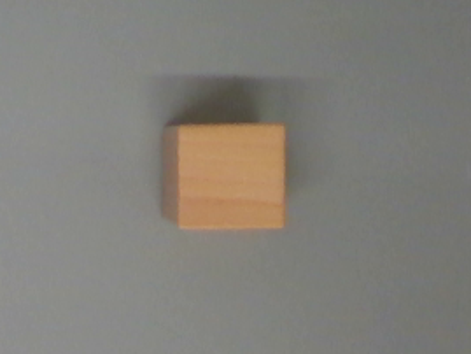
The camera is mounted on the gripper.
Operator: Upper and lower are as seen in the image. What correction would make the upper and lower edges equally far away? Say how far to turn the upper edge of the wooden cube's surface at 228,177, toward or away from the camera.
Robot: turn it away from the camera by 3 deg
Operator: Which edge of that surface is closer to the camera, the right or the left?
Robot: left
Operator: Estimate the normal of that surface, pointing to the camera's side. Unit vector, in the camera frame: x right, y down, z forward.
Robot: x=0.20, y=0.05, z=-0.98
